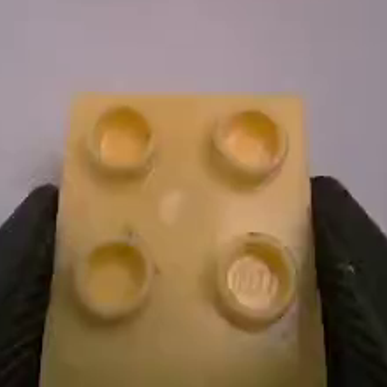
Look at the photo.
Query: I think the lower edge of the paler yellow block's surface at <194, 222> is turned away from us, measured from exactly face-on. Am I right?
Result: nope
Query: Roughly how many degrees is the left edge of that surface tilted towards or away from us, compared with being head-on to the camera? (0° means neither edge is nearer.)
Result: towards us by 3 deg
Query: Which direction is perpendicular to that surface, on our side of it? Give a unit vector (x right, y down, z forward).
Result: x=0.05, y=-0.23, z=-0.97
